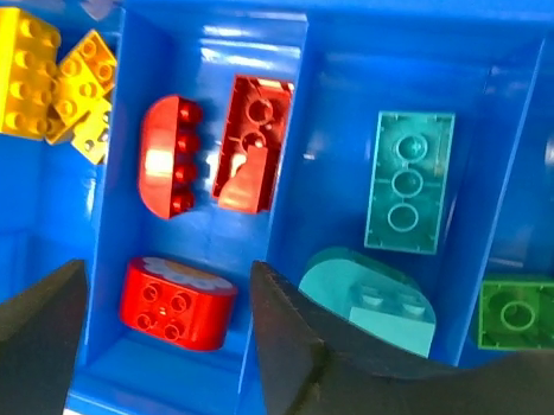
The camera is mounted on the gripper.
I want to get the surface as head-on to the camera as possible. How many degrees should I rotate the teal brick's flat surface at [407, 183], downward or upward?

turn it 2° up

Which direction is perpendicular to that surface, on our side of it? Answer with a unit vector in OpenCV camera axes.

x=-0.17, y=0.08, z=-0.98

